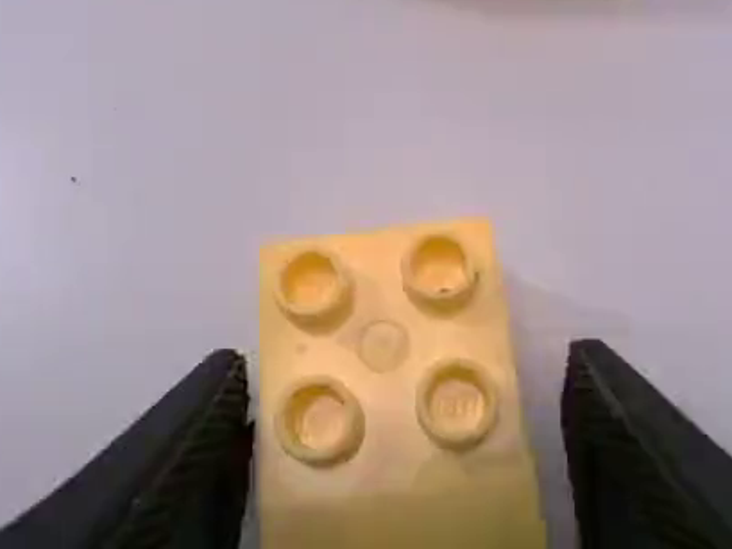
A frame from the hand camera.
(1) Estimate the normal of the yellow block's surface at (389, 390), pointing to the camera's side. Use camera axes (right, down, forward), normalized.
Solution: (-0.08, -0.31, -0.95)
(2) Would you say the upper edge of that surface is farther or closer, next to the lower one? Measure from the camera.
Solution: Farther
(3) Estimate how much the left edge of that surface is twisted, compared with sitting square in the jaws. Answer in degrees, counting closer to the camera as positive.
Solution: -1
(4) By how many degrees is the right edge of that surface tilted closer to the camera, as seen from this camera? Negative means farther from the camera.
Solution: 3
